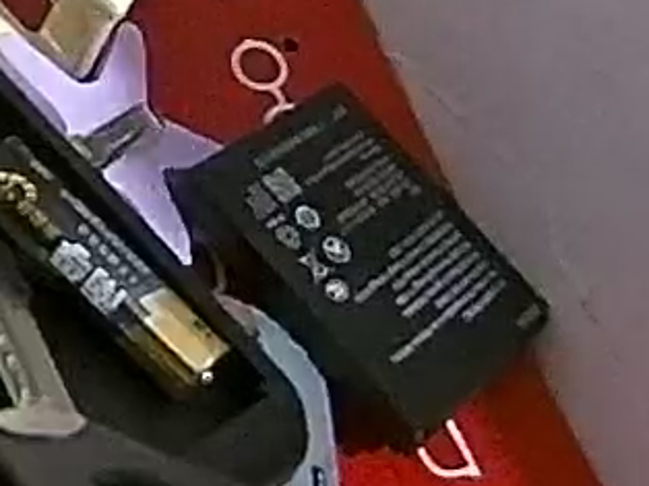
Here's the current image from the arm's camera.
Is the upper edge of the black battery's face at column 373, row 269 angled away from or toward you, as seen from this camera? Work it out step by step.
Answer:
Normal (right, down, forward): x=0.44, y=-0.62, z=-0.65
Result: Away
